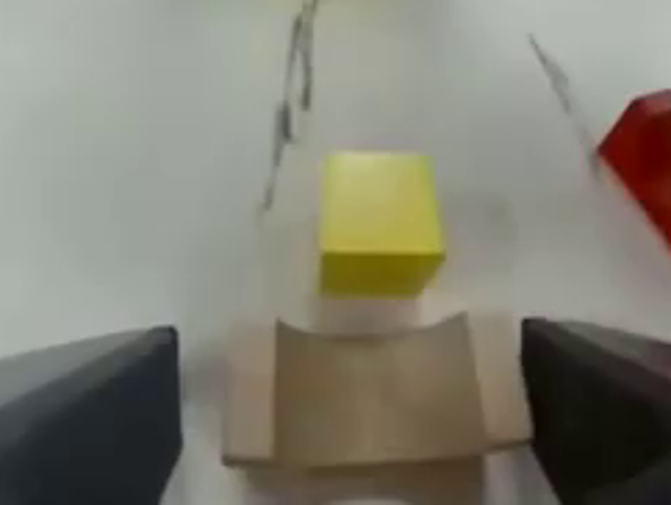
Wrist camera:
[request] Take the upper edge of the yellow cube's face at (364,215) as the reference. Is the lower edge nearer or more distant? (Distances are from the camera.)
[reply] nearer
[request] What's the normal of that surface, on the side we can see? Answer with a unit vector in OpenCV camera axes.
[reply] (0.01, -0.38, -0.92)
